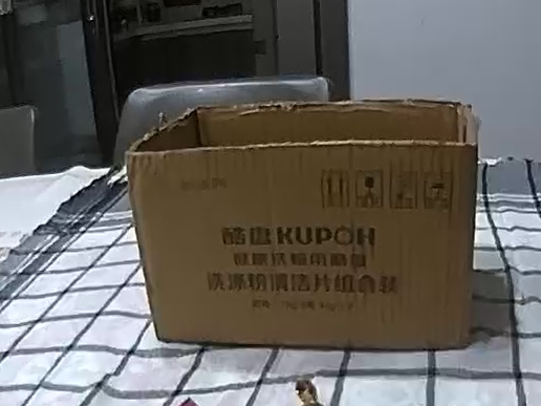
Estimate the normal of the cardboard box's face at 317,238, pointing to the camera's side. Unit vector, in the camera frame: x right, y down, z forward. (-0.24, 0.36, -0.90)
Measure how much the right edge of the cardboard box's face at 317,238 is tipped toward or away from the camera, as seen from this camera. 11 deg toward
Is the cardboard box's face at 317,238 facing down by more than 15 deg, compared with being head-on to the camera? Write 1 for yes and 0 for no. 1
